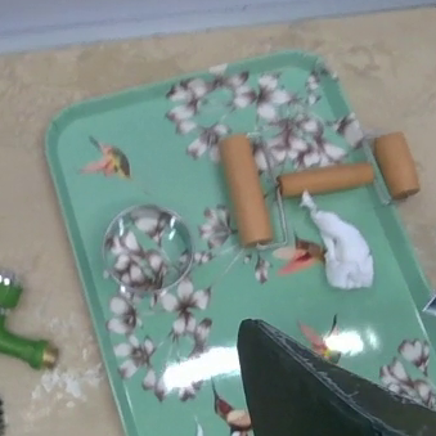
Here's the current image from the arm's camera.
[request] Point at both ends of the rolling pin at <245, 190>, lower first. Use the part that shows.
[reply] <259, 244> and <231, 135>
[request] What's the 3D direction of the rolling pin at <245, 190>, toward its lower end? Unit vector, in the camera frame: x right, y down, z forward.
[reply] [0.22, 0.94, -0.27]
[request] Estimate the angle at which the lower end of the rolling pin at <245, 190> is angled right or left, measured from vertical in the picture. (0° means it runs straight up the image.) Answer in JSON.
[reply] {"direction": "right", "degrees": 14}
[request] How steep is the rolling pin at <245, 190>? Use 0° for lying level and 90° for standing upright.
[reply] 1 deg.
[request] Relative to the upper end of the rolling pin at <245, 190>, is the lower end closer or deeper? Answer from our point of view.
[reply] Closer.
